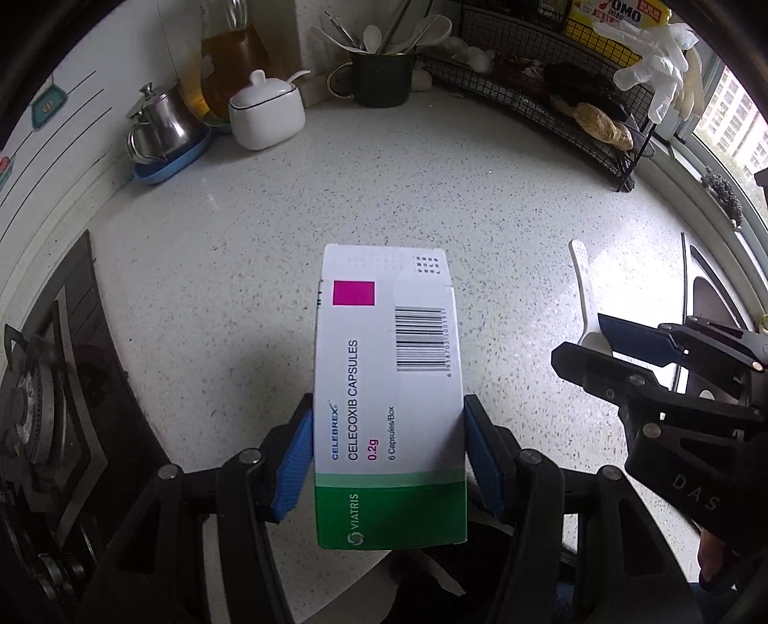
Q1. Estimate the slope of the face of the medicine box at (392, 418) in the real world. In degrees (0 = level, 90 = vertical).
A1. 4°

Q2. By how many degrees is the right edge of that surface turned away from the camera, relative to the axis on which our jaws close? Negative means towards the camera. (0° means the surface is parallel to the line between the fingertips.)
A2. 3

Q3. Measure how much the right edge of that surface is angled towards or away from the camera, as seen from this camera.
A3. 5° away from the camera

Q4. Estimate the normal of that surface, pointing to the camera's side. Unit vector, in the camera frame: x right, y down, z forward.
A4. (0.06, -0.39, -0.92)

